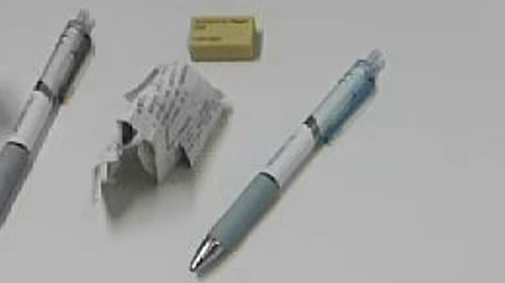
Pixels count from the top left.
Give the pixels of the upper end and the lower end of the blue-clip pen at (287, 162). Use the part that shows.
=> (382, 55) and (191, 270)
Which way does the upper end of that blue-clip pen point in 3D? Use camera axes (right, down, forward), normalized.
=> [0.60, -0.65, 0.47]
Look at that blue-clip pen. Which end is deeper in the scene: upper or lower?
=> Upper.
